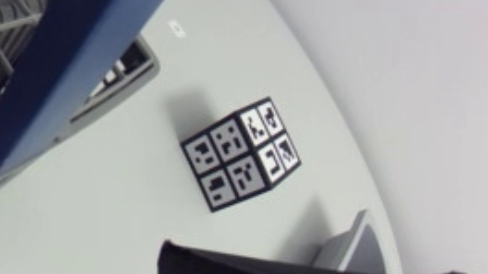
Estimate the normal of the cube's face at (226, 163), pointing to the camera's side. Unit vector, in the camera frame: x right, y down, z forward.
[-0.45, 0.24, -0.86]
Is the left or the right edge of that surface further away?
Left
